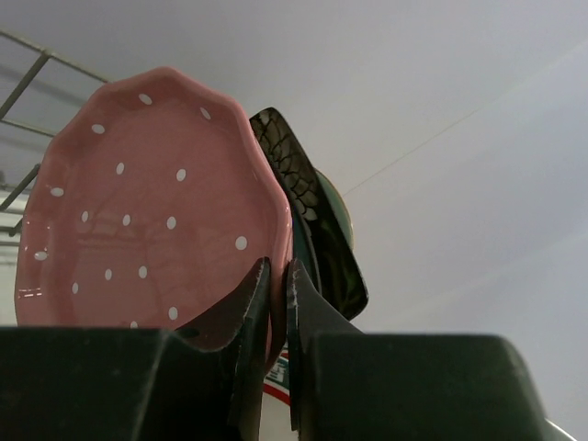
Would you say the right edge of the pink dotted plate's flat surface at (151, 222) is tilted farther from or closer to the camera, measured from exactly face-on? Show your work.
Normal (right, down, forward): [-0.37, -0.14, -0.92]
Result: closer
